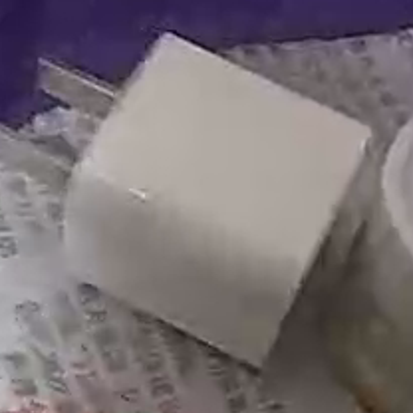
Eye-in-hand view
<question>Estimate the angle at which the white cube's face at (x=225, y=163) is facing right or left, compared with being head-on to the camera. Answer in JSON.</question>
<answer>{"direction": "right", "degrees": 8}</answer>
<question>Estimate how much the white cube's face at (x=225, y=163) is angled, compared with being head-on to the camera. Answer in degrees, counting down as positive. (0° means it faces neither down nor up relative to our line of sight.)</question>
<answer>-32</answer>
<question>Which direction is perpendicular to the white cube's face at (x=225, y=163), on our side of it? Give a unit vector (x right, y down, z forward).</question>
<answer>[0.11, -0.50, -0.86]</answer>
